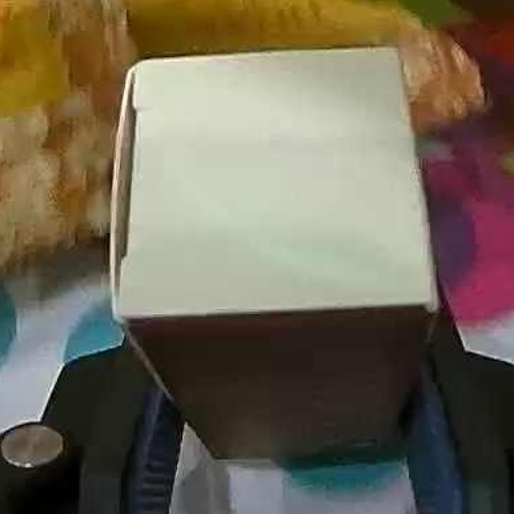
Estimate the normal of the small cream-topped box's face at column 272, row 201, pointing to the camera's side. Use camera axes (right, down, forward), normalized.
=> x=-0.09, y=-0.38, z=-0.92
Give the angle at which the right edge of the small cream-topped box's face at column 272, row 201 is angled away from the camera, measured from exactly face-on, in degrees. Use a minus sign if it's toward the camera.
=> -5
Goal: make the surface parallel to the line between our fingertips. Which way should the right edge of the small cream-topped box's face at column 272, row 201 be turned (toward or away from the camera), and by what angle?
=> Turn it away from the camera by 3 degrees
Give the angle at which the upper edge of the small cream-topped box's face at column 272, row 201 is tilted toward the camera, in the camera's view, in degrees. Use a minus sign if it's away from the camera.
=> -27
